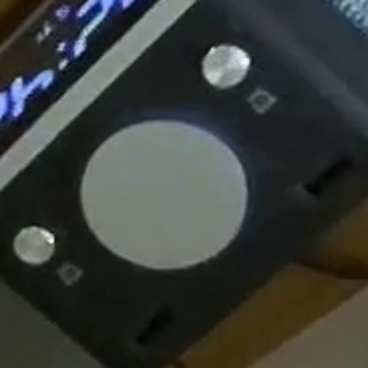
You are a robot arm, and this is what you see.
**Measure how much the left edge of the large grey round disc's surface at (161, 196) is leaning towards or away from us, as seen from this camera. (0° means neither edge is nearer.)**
5 degrees away

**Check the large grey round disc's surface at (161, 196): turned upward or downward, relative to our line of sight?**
down

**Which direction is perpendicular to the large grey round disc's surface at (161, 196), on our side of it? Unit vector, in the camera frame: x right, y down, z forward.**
[-0.06, 0.41, -0.91]

